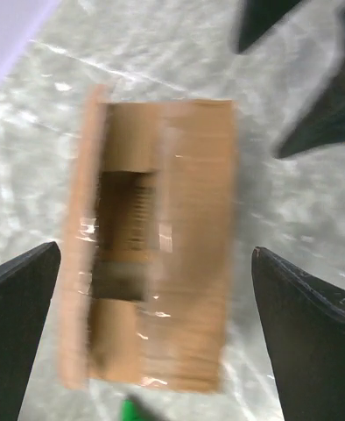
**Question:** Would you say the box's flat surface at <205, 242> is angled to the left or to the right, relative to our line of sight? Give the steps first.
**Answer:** Normal (right, down, forward): [-0.27, -0.19, -0.94]
Result: left

